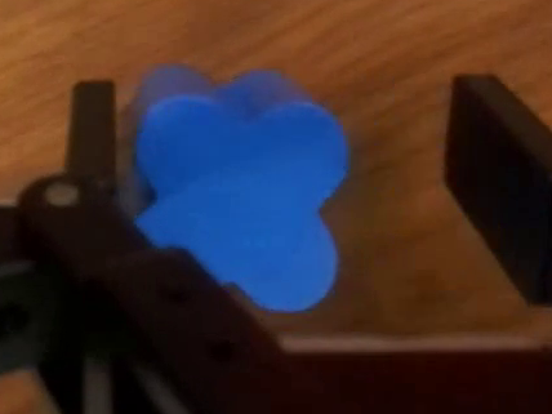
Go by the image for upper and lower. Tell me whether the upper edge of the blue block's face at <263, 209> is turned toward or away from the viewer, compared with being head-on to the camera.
toward the viewer
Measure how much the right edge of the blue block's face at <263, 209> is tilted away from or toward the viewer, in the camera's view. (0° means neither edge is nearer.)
away from the viewer by 14 deg
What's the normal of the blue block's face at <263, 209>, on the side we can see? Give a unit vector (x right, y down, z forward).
(0.24, 0.30, -0.92)
